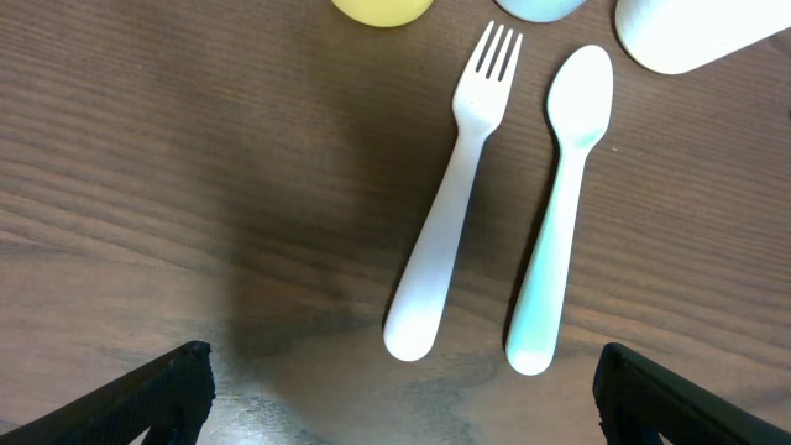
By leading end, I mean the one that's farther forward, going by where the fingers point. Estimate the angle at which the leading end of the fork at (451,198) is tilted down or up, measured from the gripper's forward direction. 51 degrees up.
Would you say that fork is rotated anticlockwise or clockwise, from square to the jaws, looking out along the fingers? Clockwise.
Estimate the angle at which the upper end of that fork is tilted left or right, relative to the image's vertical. 17 degrees right.
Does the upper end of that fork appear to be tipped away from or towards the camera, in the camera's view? Away.
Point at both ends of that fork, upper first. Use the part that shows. (505,24) and (402,359)
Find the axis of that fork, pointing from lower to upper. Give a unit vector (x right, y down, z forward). (0.31, -0.93, 0.21)
